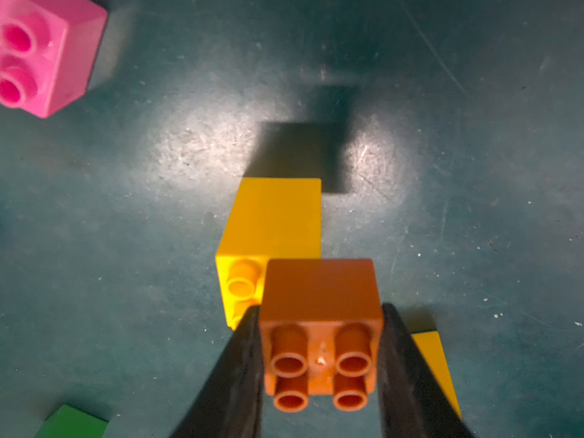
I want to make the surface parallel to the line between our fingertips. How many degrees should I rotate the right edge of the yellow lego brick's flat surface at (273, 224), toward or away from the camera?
turn it 3° toward the camera
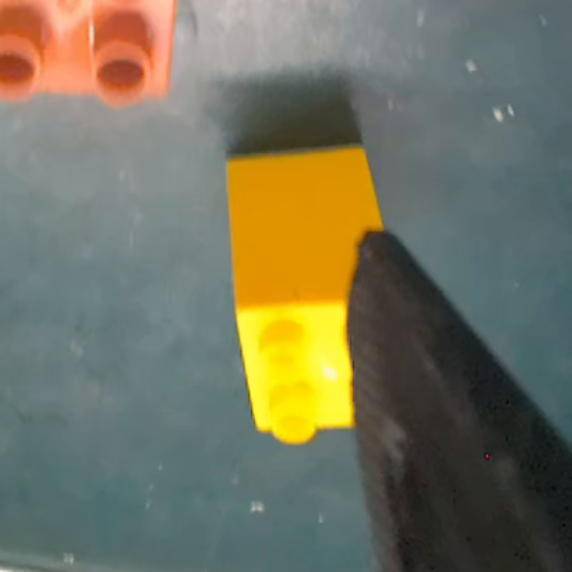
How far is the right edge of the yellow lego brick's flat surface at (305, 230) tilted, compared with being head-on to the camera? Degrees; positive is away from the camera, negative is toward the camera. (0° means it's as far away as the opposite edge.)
-2
